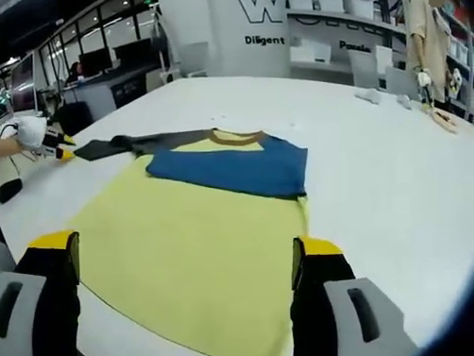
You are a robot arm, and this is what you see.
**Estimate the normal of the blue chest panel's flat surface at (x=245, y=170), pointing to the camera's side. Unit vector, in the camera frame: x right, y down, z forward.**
x=-0.02, y=-0.77, z=-0.64

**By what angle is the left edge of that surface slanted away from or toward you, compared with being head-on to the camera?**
0°

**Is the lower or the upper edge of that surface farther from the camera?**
upper

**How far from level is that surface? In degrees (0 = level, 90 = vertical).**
1°

